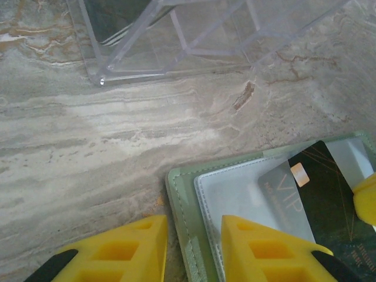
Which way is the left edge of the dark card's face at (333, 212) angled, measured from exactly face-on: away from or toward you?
Toward.
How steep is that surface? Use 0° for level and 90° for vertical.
4 degrees.
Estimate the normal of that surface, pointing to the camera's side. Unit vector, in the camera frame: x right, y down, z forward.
[0.33, -0.24, -0.91]
